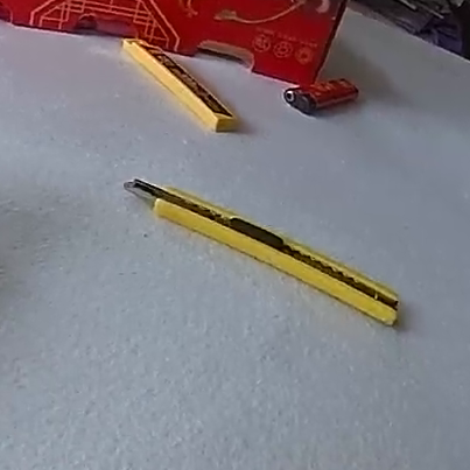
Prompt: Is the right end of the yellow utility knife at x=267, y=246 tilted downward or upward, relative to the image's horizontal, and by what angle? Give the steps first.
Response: Ends: right x=401, y=315; left x=128, y=185
Result: 25° down

